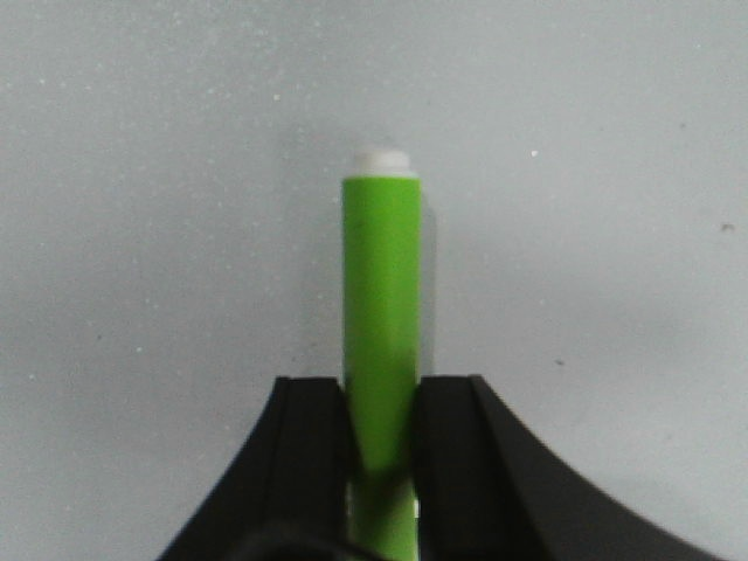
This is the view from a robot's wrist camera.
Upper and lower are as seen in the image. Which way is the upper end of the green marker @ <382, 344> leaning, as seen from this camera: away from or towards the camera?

towards

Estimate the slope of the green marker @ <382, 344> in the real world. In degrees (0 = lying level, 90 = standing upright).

4°

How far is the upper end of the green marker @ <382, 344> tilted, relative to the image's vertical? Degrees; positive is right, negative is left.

0

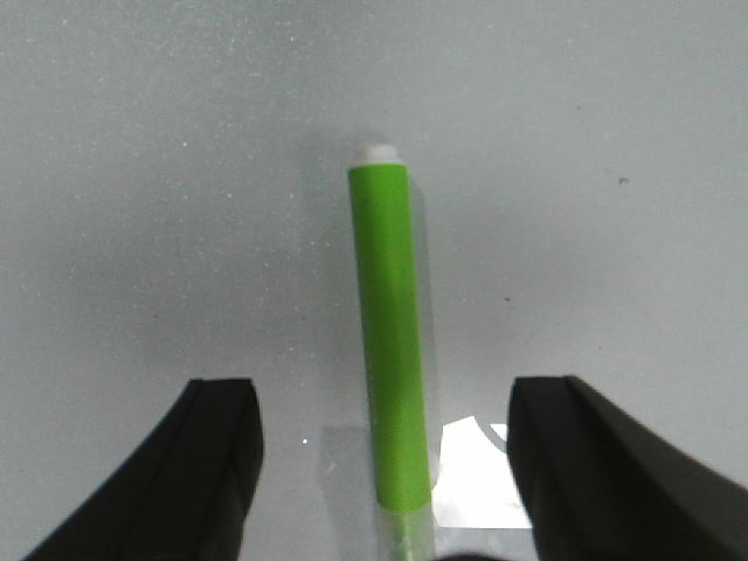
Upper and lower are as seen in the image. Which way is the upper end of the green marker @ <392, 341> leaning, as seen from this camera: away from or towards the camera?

towards

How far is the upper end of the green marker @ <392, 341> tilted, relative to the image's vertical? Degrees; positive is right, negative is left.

-4

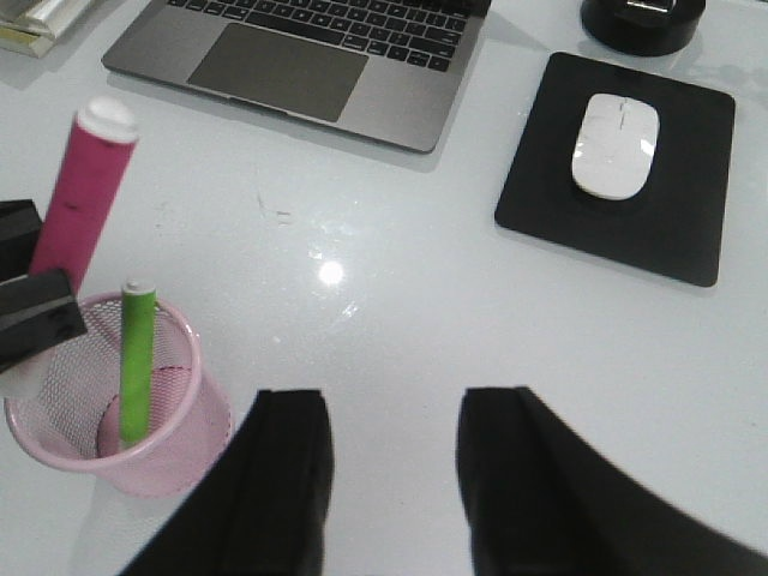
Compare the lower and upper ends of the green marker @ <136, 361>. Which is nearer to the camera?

the upper end

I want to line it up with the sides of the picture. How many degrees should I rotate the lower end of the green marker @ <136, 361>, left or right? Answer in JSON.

{"turn": "right", "degrees": 1}

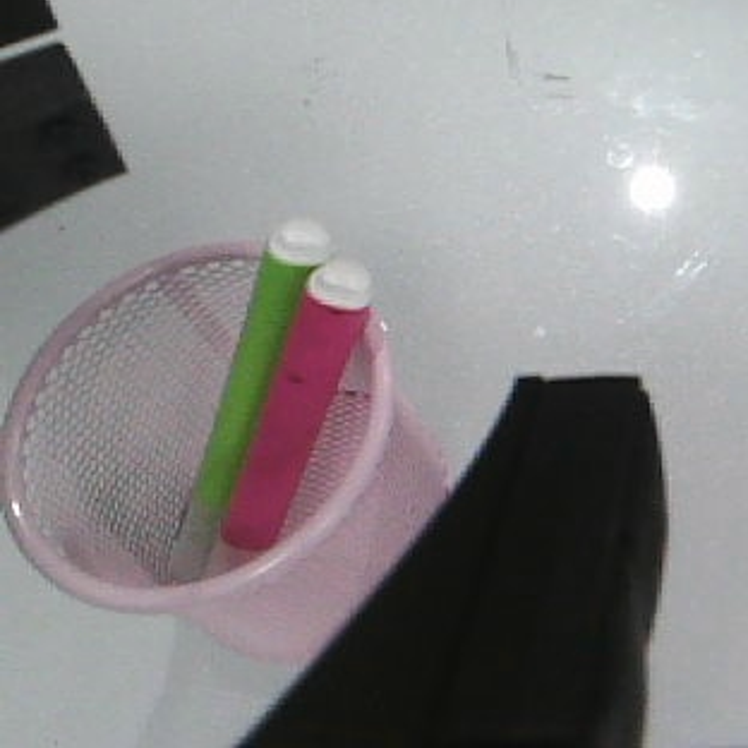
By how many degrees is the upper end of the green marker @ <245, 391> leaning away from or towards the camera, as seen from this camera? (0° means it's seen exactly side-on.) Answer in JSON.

{"direction": "towards", "degrees": 45}

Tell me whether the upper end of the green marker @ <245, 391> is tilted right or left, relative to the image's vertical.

right

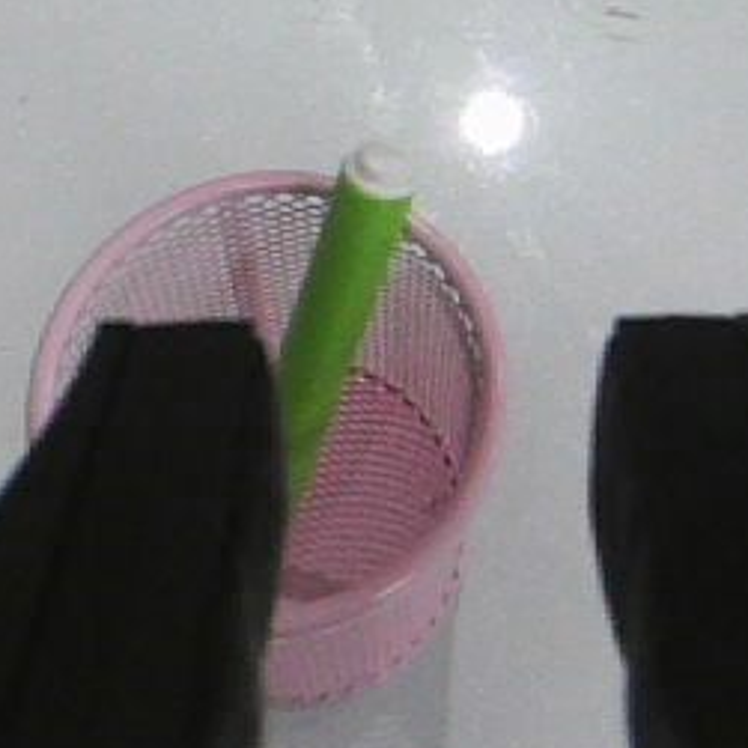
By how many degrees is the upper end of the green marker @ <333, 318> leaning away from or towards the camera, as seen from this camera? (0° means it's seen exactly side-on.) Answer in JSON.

{"direction": "towards", "degrees": 32}

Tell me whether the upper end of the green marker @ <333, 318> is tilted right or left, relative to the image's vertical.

right

